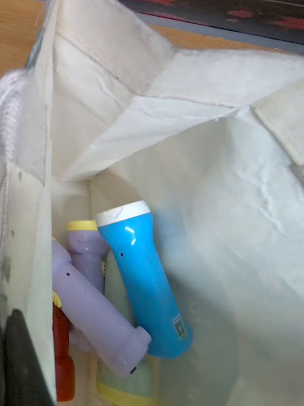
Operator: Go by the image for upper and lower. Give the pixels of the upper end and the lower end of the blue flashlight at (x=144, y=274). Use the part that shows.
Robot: (x=118, y=206) and (x=175, y=357)
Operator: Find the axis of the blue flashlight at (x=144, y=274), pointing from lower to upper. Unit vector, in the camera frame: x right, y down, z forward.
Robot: x=-0.31, y=-0.93, z=-0.20
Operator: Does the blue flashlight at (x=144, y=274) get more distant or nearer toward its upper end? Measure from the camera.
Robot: nearer
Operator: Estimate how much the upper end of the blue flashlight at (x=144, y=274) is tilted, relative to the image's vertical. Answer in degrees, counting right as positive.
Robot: -21
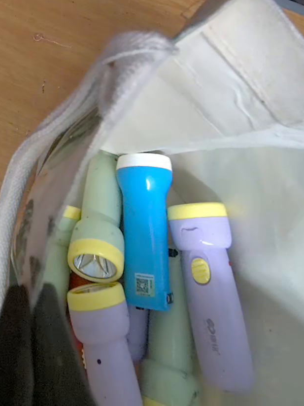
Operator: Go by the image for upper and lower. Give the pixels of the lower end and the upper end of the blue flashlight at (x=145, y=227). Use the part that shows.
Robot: (x=147, y=309) and (x=143, y=153)
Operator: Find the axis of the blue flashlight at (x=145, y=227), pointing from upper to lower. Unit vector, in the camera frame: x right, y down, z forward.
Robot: x=-0.02, y=0.97, z=0.25
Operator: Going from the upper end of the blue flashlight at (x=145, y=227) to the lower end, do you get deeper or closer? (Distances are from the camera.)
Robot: deeper
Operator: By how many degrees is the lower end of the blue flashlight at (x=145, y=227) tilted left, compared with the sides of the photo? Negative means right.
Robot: -1
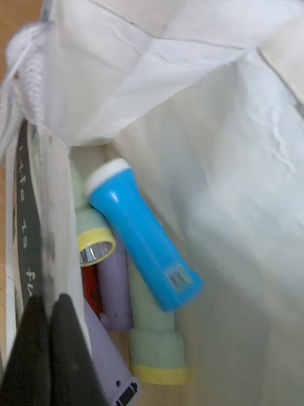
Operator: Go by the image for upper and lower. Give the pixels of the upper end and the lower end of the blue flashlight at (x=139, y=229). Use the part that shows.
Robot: (x=101, y=166) and (x=184, y=305)
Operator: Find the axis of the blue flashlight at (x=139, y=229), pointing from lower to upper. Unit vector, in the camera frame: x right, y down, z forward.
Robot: x=-0.50, y=-0.83, z=-0.26
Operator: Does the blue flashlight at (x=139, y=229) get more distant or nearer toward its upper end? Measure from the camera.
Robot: nearer
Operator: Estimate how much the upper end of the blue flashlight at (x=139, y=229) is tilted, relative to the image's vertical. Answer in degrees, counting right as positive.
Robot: -31
